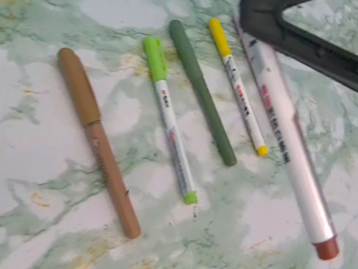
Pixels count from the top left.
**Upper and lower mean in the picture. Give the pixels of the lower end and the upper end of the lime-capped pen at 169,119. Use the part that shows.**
190,204 and 149,36

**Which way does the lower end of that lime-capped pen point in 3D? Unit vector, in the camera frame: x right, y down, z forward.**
(0.25, 0.93, -0.26)

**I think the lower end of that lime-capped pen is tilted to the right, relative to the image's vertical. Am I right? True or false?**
True.

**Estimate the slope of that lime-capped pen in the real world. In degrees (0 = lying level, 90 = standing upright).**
1°.

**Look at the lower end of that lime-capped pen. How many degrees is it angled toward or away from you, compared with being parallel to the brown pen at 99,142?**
Toward me by 7°.

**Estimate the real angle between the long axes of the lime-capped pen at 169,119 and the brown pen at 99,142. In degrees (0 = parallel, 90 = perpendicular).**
11°.

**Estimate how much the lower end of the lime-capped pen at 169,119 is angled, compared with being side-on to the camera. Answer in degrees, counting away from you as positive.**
-18

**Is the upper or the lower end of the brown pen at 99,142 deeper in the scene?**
The upper end.

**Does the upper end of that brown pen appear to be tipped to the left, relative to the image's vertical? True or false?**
True.

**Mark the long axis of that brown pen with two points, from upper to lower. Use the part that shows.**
64,47 and 135,237

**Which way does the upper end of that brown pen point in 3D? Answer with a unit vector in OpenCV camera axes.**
(-0.40, -0.91, 0.14)

